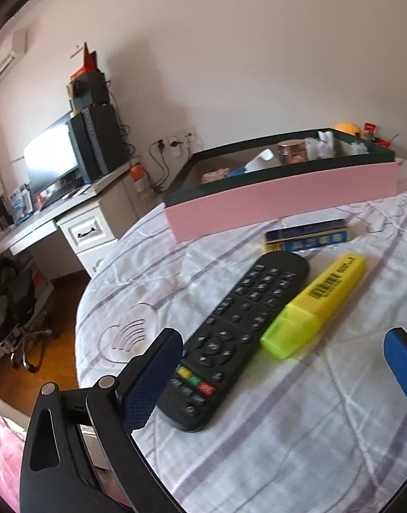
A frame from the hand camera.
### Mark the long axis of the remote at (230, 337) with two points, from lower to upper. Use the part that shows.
(173, 425) and (288, 248)

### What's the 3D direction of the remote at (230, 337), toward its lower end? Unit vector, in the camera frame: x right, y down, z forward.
[-0.60, 0.62, -0.51]

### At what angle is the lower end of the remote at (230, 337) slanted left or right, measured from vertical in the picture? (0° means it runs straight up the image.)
left by 33°

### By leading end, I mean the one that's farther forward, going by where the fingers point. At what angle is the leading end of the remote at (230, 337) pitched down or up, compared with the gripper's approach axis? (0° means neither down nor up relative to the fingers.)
up by 28°

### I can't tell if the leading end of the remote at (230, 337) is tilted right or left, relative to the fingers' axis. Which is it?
right

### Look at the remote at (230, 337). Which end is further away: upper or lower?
upper

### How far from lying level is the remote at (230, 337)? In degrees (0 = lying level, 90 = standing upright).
2°

